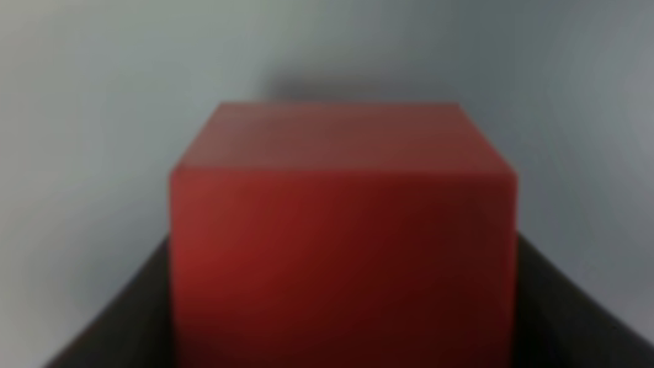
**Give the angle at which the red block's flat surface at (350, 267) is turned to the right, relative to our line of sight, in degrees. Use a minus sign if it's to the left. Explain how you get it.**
Normal (right, down, forward): (0.02, 0.30, -0.95)
Result: 3

